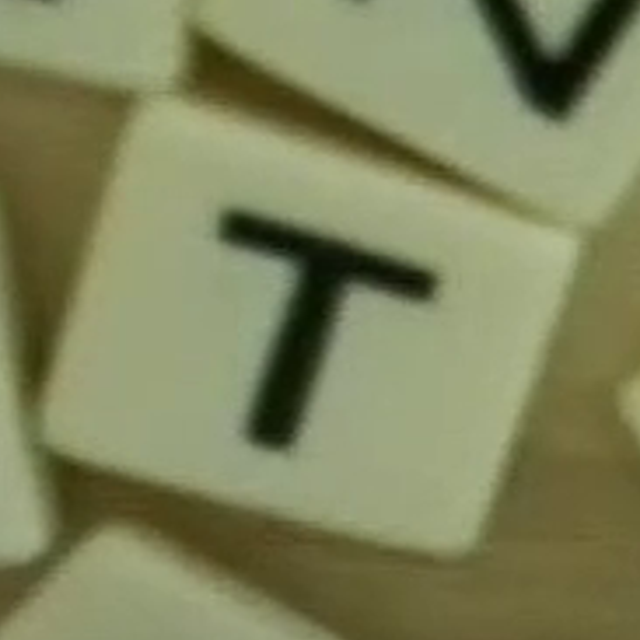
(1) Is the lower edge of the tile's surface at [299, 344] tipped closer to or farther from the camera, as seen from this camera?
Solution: Farther
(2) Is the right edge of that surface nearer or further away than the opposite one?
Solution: Nearer
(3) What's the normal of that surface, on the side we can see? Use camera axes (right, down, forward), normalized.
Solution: x=-0.25, y=0.30, z=-0.92
